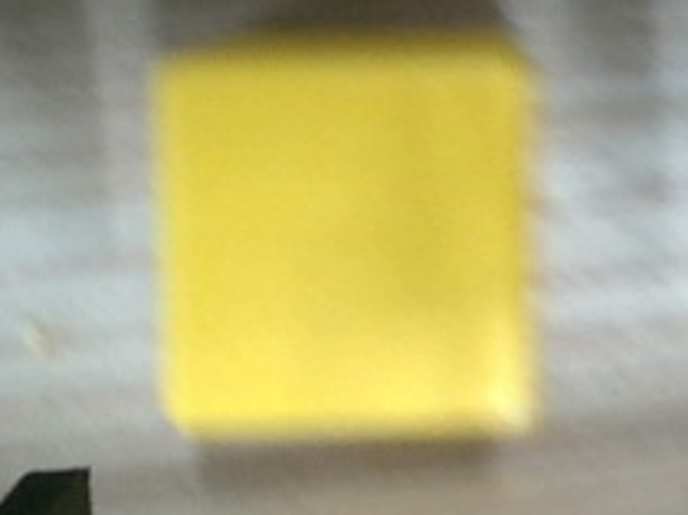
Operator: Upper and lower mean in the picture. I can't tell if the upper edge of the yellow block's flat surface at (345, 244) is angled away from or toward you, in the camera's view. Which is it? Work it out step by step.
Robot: Normal (right, down, forward): [-0.11, 0.22, -0.97]
Result: toward me
